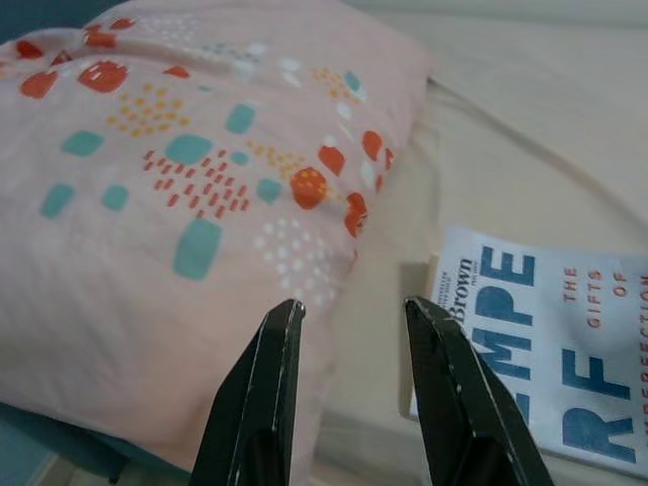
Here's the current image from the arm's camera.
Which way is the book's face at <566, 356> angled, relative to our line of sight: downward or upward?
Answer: Up.
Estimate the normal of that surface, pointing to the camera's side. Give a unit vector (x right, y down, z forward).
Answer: (-0.07, -0.43, -0.90)
